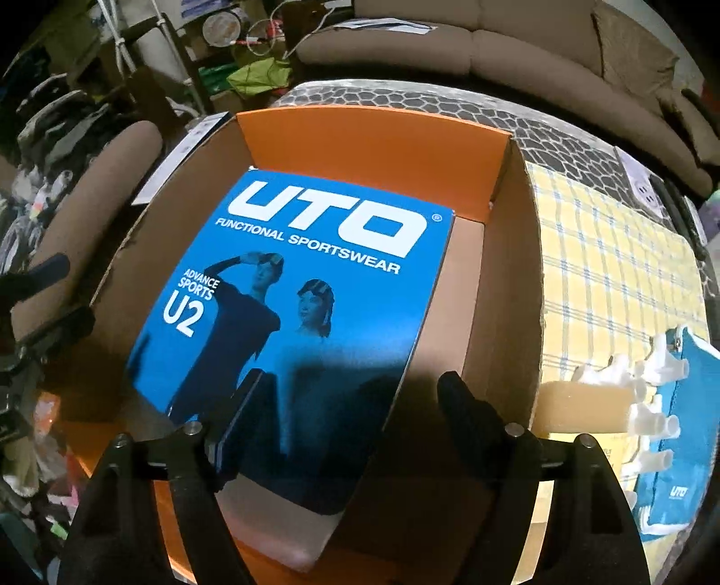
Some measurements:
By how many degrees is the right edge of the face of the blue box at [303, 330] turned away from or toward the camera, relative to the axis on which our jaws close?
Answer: 5 degrees toward the camera
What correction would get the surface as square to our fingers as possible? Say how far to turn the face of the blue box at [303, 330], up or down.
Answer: Turn it 40 degrees down
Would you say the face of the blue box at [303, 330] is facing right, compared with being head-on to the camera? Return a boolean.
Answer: False
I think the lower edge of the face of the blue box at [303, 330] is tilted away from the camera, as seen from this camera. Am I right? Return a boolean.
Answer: False
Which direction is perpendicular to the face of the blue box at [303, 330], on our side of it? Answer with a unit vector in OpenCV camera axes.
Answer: [-0.07, -0.44, -0.89]
